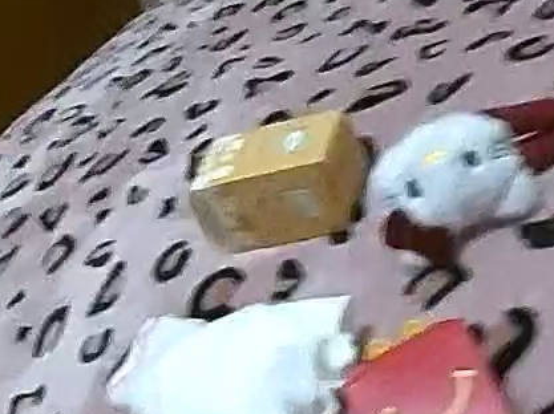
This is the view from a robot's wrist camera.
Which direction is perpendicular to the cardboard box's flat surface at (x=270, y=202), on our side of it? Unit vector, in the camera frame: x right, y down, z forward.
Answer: x=-0.27, y=0.58, z=-0.77
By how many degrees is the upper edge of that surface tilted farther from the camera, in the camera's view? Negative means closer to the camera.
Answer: -37
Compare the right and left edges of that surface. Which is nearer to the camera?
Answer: Right.
